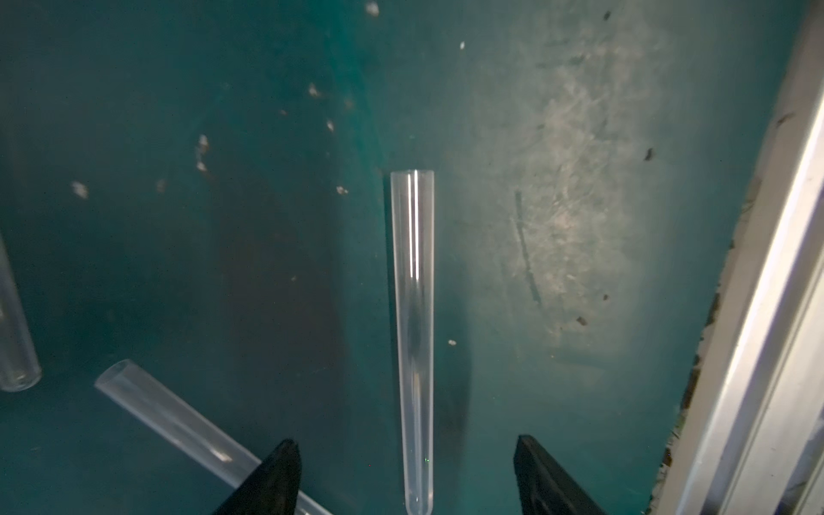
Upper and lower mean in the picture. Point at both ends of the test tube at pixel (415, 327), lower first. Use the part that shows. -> (419, 514) and (411, 170)
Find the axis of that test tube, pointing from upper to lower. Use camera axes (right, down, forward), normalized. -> [0.03, 0.98, 0.21]
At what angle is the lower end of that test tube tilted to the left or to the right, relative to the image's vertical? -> right by 1°
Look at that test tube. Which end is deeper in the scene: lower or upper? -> lower
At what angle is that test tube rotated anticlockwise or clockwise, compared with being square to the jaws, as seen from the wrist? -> anticlockwise by 2°
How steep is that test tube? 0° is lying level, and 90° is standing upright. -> 0°
